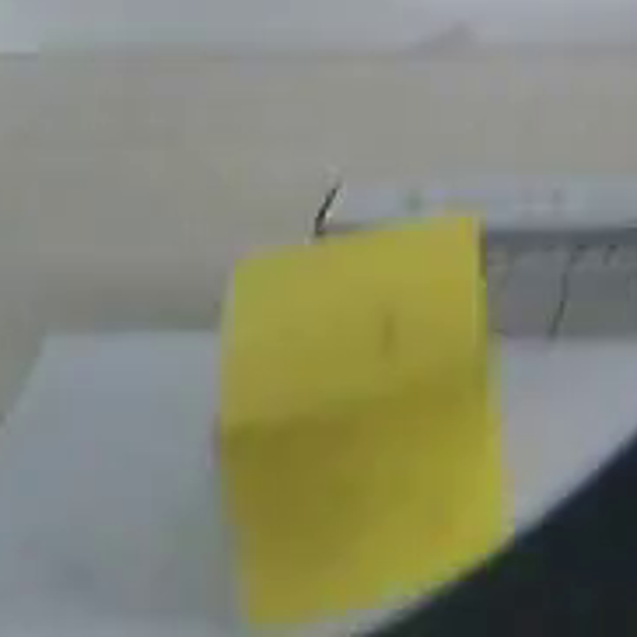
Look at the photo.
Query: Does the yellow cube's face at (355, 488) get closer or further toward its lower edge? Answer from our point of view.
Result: further
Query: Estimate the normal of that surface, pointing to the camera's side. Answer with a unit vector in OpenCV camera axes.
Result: [0.06, 0.62, -0.78]
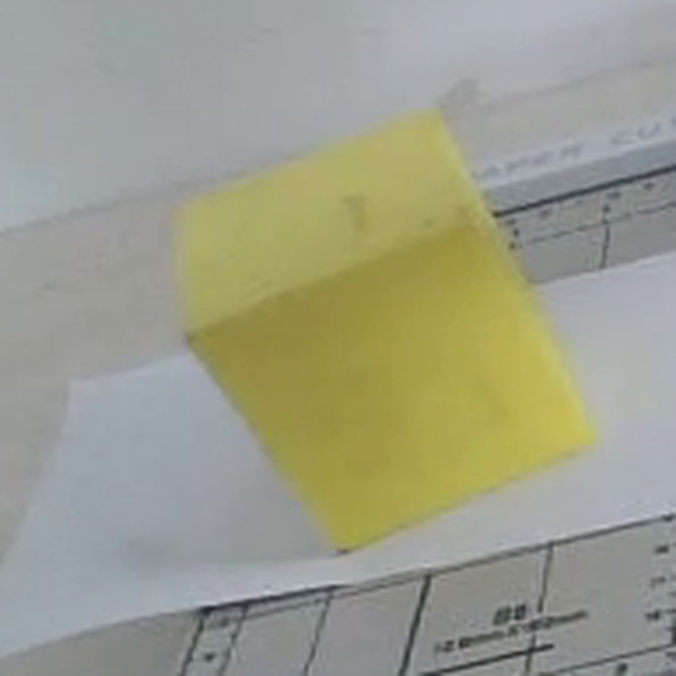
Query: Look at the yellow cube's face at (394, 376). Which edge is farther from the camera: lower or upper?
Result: lower
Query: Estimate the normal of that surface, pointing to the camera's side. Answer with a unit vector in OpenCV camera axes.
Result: [0.08, 0.46, -0.89]
